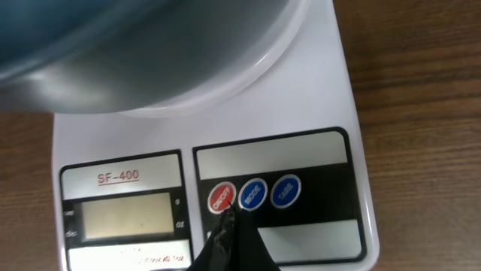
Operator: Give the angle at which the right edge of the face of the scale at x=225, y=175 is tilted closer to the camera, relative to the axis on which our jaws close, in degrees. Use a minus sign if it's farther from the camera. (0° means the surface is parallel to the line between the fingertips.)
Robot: 10
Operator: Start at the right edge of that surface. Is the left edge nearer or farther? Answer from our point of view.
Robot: Farther
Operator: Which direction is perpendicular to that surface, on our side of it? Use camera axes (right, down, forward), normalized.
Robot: x=-0.18, y=-0.07, z=-0.98
